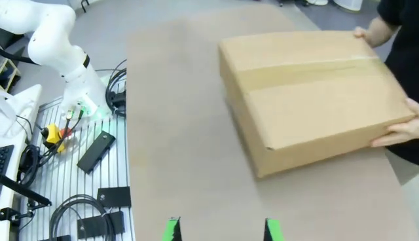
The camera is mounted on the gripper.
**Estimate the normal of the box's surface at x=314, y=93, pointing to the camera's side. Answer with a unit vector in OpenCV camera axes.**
x=-0.05, y=-0.53, z=-0.85

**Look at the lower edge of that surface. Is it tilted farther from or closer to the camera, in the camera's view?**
Closer

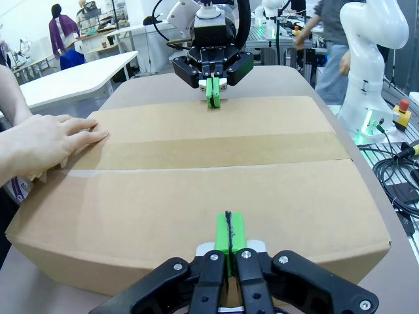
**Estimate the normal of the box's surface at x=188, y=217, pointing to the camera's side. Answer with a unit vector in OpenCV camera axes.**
x=-0.10, y=-0.81, z=-0.58

